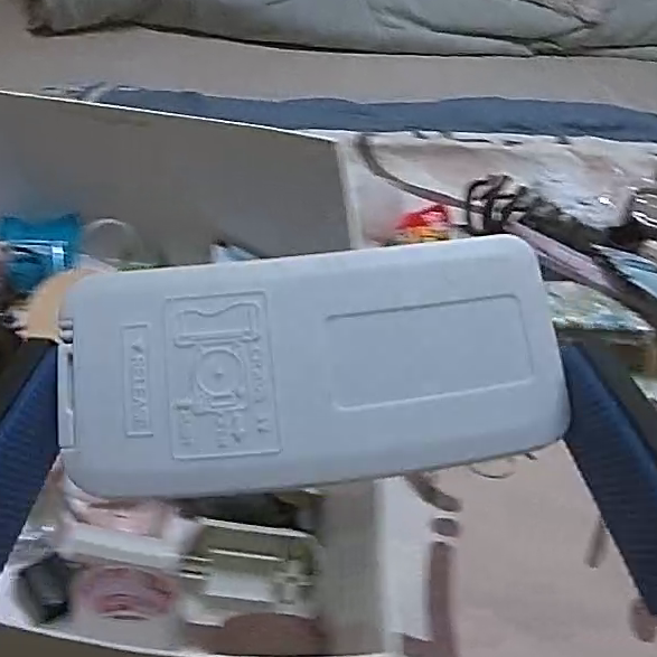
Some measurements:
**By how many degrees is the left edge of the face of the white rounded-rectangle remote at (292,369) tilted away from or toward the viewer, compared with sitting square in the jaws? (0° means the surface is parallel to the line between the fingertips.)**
0 degrees

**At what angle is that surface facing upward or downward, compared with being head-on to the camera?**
9 degrees up

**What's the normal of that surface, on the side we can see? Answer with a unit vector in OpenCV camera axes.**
x=0.04, y=-0.22, z=-0.97

